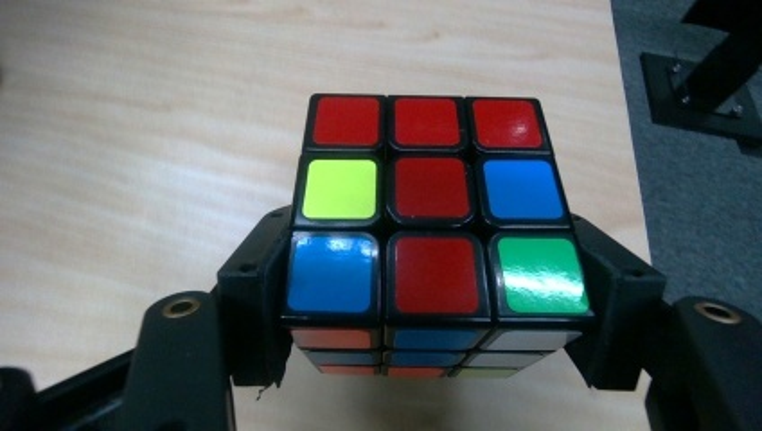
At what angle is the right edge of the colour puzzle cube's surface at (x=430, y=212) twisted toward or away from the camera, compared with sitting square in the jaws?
1 degree toward.
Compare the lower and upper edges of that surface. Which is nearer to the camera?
Lower.
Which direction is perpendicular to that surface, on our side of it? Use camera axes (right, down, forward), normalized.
[-0.01, -0.47, -0.88]
